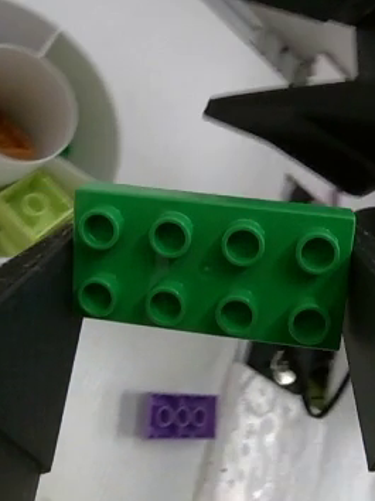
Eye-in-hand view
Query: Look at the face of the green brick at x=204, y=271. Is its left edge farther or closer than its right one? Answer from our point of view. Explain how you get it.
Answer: Normal (right, down, forward): [-0.18, 0.26, -0.95]
Result: farther
